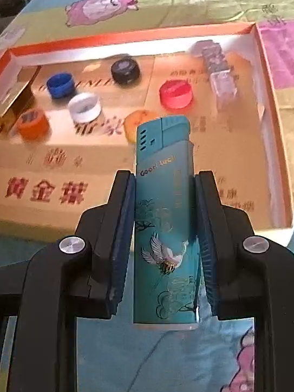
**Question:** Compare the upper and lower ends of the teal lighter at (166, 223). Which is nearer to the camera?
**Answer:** Lower

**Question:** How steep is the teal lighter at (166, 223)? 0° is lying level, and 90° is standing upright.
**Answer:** 12°

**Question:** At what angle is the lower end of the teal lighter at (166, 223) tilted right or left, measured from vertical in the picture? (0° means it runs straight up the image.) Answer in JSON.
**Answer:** {"direction": "right", "degrees": 1}

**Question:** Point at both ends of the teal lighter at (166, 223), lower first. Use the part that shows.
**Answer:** (168, 329) and (164, 116)

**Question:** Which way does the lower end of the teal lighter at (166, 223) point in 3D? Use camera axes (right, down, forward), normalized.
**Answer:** x=-0.01, y=0.95, z=-0.33

